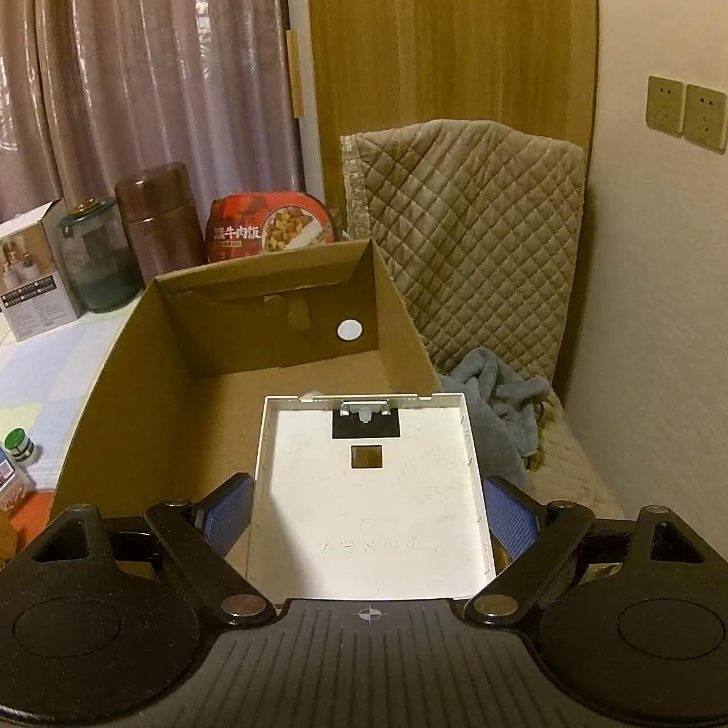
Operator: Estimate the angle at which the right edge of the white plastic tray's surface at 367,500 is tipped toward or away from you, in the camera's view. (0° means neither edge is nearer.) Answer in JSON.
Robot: {"direction": "toward", "degrees": 1}
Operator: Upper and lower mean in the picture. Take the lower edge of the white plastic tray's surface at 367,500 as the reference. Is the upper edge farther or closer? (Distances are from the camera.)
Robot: farther
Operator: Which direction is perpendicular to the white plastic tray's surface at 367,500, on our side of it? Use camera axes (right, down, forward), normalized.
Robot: (-0.02, -0.72, -0.70)
